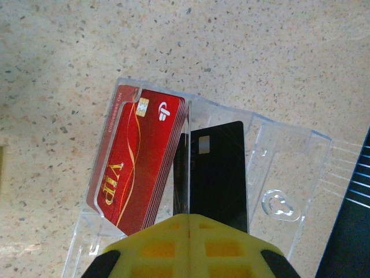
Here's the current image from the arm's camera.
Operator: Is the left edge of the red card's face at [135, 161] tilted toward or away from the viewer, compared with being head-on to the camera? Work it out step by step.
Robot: Normal (right, down, forward): x=-0.54, y=-0.12, z=-0.83
Result: Away from the viewer.
